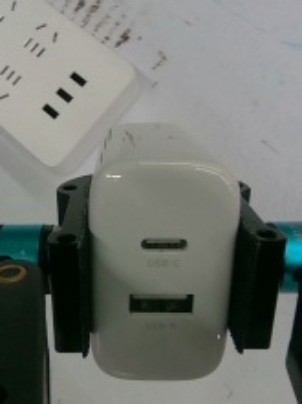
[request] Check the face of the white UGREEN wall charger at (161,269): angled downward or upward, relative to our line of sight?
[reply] downward
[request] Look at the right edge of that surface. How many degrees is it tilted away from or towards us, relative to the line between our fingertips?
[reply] 1° towards us
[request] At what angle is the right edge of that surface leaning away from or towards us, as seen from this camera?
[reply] 7° away from us
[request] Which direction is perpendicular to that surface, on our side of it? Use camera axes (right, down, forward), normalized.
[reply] x=0.09, y=0.32, z=-0.94
